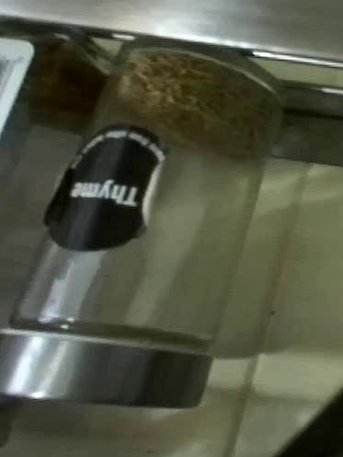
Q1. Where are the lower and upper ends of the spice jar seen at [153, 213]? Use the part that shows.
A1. [94, 401] and [207, 44]

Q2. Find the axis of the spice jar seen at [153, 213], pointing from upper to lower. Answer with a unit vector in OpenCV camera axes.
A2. x=-0.22, y=0.96, z=-0.18

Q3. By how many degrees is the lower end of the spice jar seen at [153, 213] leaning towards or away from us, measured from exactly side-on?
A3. 12° towards us

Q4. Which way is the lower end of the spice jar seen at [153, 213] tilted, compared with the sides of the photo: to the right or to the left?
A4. to the left

